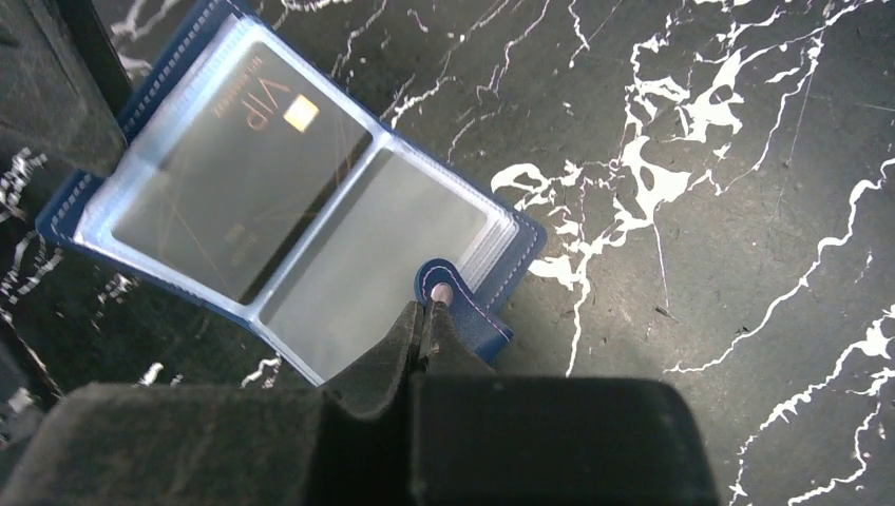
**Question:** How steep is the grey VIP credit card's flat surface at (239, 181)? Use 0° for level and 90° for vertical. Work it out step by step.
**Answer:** Normal (right, down, forward): [0.49, 0.26, -0.84]
Up: [-0.17, -0.14, -0.98]
Result: 46°

